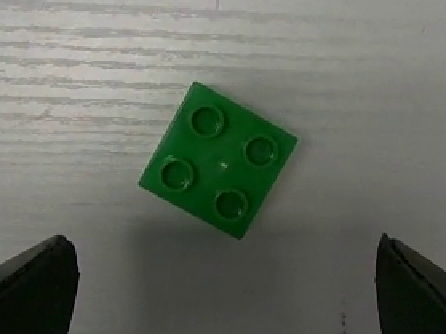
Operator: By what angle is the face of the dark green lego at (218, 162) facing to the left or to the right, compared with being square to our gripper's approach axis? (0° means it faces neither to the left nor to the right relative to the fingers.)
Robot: 0°.
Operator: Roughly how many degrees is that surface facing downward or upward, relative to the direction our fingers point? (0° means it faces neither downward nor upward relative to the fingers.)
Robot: 43° upward.
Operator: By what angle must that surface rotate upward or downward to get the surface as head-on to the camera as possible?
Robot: Turn it 6° upward.
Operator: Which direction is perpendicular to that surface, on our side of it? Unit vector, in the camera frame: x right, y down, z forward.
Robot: [-0.04, 0.11, -0.99]
